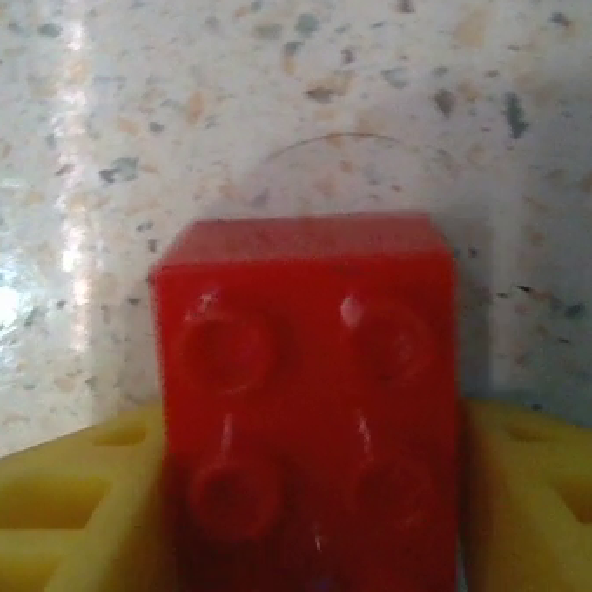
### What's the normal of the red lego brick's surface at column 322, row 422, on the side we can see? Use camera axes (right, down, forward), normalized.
[-0.02, 0.31, -0.95]

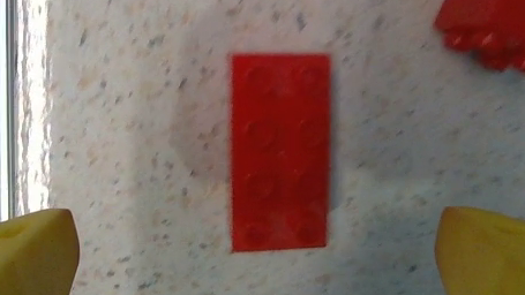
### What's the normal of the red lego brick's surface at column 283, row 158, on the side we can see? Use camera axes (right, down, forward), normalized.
[0.14, 0.17, -0.98]

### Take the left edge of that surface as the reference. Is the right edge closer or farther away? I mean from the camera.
farther away

